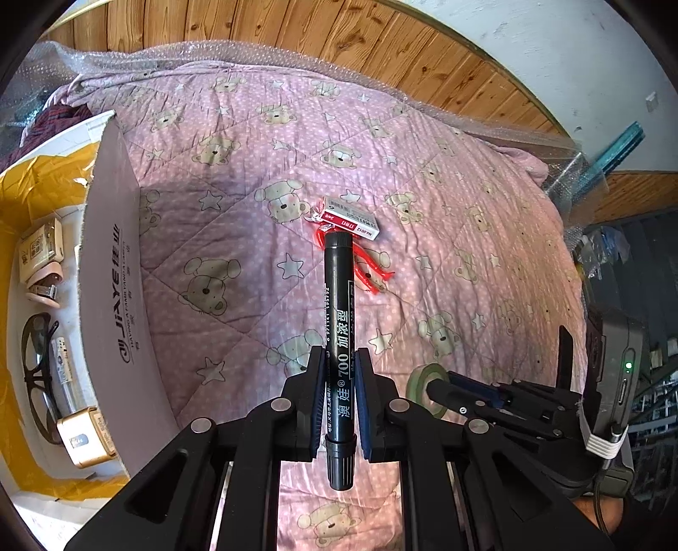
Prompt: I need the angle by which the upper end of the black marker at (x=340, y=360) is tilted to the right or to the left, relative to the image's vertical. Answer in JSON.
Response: {"direction": "none", "degrees": 0}

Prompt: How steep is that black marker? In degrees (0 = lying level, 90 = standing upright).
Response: 10 degrees

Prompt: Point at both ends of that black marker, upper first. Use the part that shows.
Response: (x=339, y=228) and (x=341, y=491)

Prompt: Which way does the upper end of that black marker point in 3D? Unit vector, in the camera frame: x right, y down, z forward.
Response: (-0.01, -0.98, 0.19)

